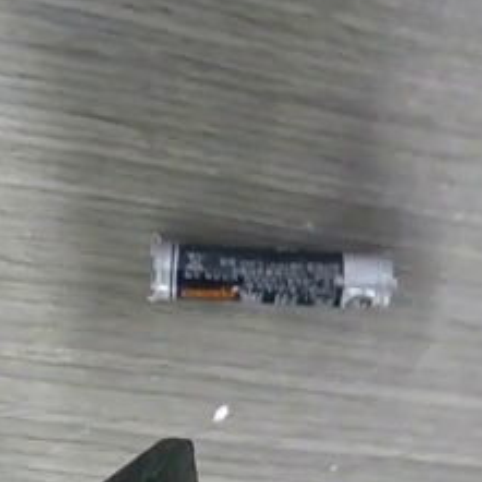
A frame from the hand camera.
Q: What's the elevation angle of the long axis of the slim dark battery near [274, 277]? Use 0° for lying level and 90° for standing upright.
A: 0°
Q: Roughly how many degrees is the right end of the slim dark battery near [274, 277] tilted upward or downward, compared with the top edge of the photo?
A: 2° down
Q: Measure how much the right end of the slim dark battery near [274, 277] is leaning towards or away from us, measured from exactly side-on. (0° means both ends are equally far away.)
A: 4° away
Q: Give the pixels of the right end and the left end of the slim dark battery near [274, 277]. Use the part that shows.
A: [394, 281] and [152, 272]
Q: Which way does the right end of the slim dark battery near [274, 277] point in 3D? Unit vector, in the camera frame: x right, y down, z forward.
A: [1.00, 0.04, 0.04]
